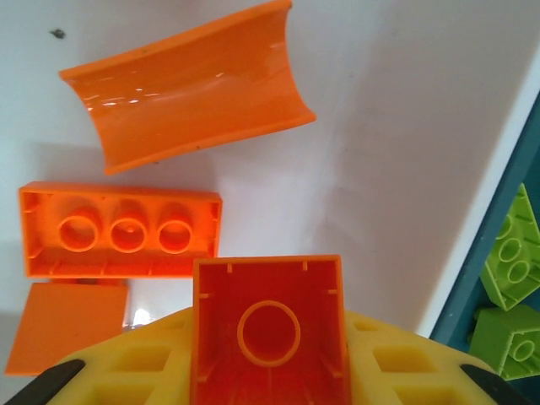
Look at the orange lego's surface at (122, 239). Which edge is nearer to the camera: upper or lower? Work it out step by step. Normal (right, down, forward): [0.27, 0.35, -0.90]
Result: Upper.
